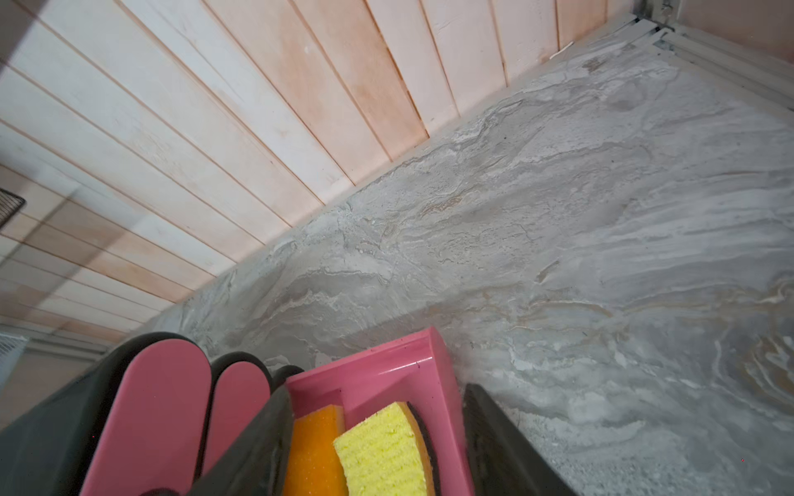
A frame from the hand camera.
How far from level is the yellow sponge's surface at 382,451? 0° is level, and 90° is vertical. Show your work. Normal (right, down, forward): [-0.44, -0.47, -0.77]
Up: [-0.48, -0.47, -0.74]
Result: 3 degrees
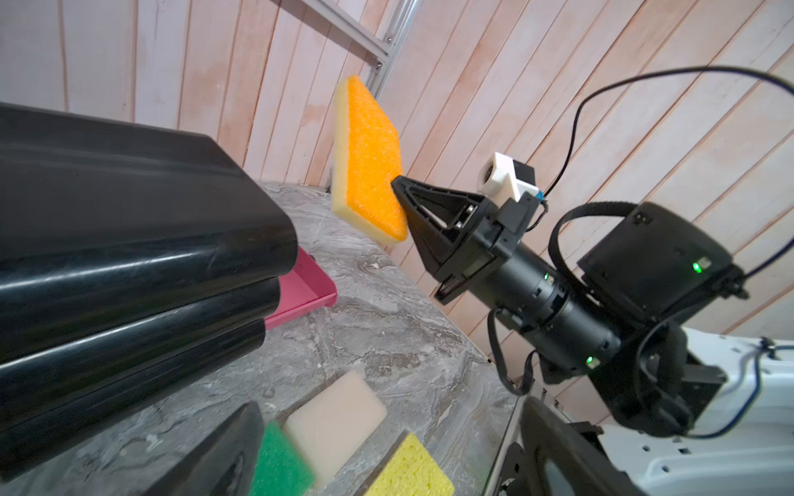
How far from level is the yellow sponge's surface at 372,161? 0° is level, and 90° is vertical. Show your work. Normal (right, down, forward): [0.81, -0.26, -0.53]
Up: [0.49, -0.76, -0.43]
Result: 35 degrees
